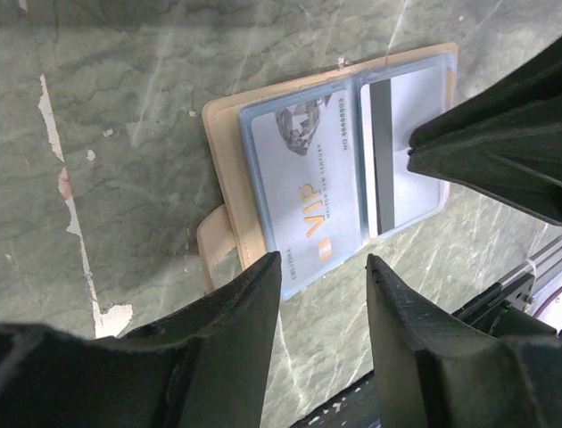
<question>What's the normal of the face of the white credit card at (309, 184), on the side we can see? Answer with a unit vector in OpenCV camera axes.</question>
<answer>x=0.53, y=0.32, z=-0.78</answer>
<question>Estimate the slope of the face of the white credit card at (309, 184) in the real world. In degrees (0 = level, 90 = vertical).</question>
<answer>2°</answer>
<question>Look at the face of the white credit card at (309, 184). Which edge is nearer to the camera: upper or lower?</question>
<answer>Upper</answer>
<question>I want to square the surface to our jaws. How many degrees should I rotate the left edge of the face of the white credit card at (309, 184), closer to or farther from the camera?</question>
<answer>Turn it 40° farther from the camera</answer>
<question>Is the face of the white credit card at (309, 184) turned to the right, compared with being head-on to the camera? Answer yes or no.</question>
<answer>Yes</answer>
